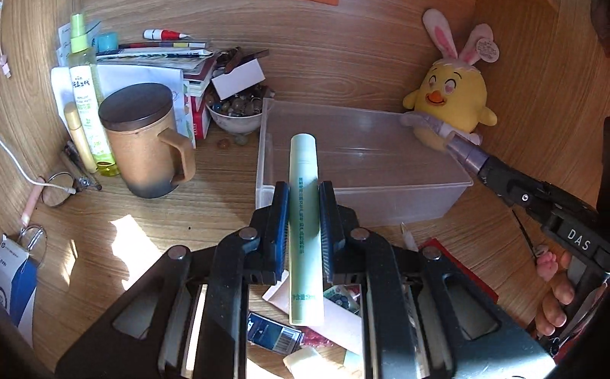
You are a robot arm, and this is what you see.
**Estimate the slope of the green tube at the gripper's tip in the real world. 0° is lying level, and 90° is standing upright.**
16°

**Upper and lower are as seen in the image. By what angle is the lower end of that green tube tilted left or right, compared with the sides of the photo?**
right by 1°

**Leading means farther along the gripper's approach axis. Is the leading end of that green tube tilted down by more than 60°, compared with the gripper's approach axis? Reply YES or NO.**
NO

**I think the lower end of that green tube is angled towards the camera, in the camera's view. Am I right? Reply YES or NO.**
YES

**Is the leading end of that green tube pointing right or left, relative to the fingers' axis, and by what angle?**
left by 1°

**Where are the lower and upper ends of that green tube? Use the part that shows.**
[307, 325] and [304, 133]

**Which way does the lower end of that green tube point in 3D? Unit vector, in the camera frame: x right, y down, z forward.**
(0.01, 0.91, -0.41)

